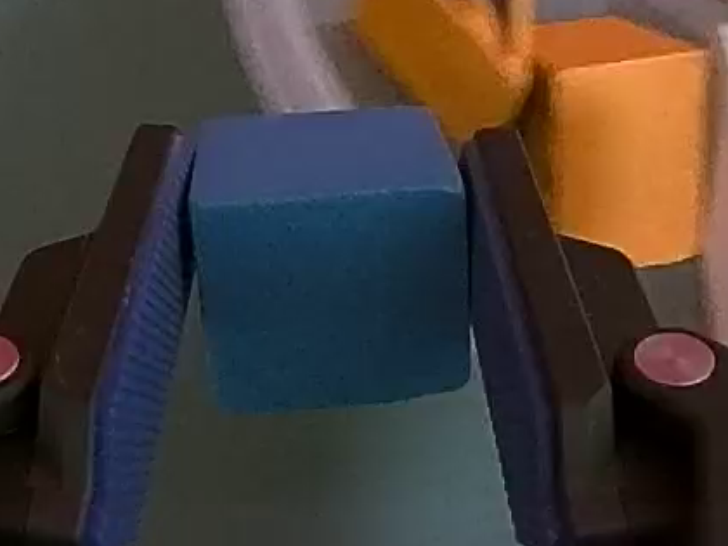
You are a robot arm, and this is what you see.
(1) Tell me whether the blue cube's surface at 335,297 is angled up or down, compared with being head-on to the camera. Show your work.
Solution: Normal (right, down, forward): [0.08, 0.54, -0.84]
Result: down
